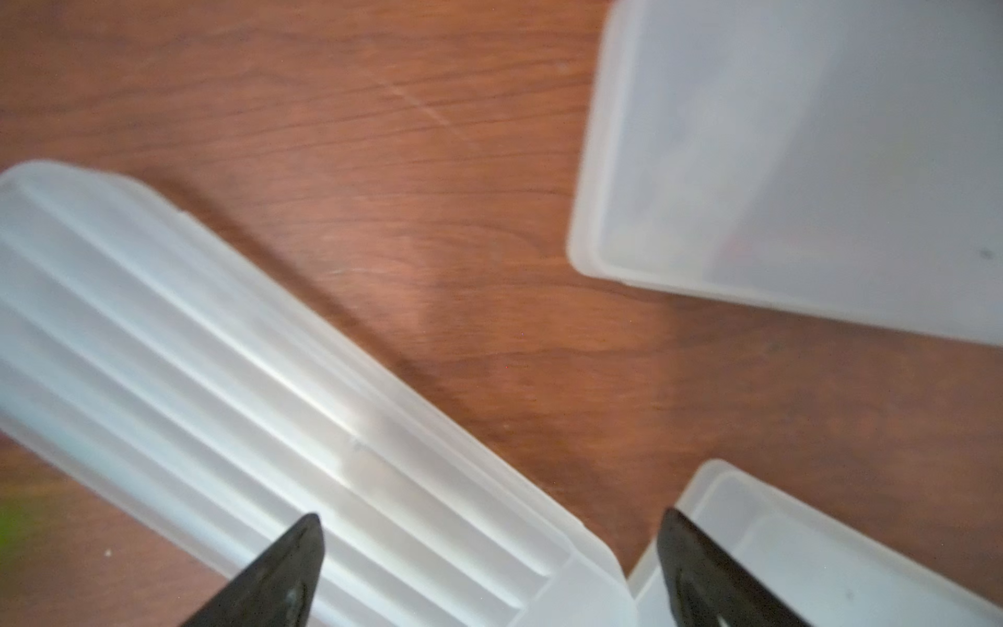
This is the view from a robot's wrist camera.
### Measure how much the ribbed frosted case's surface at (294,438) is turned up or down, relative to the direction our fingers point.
up by 16°

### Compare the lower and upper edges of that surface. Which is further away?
lower

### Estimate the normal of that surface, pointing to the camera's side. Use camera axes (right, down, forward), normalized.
(0.00, 0.16, -0.99)

